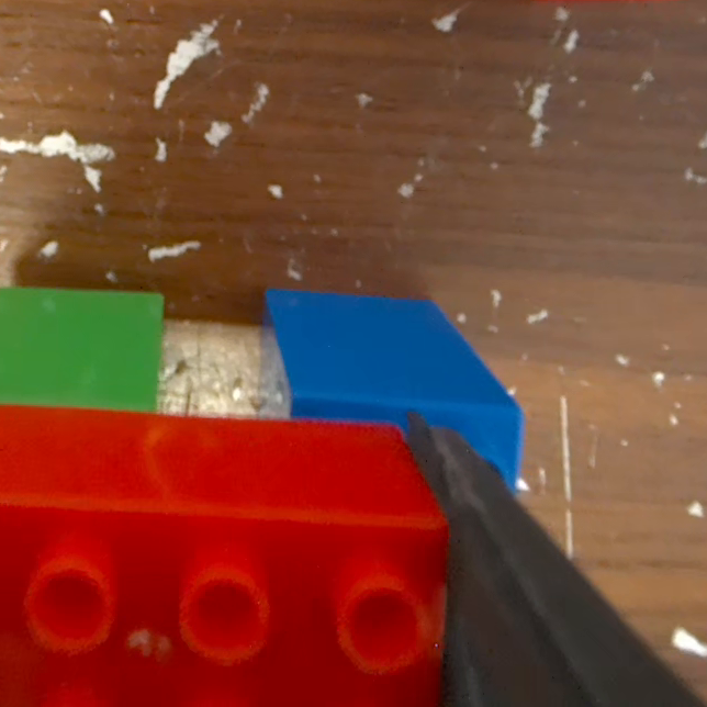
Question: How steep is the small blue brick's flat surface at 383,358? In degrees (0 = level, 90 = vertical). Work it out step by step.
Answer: Normal (right, down, forward): (0.11, -0.89, -0.44)
Up: (0.21, 0.41, -0.89)
Result: 87 deg.

